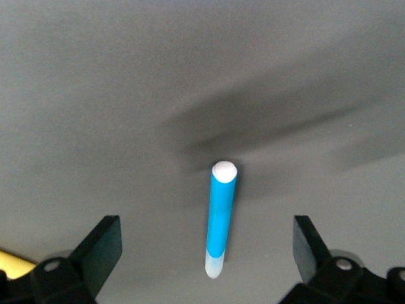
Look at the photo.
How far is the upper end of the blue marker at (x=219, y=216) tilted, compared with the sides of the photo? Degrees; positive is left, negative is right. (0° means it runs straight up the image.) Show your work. Ends: upper (x=225, y=161); lower (x=212, y=278)
Result: -6
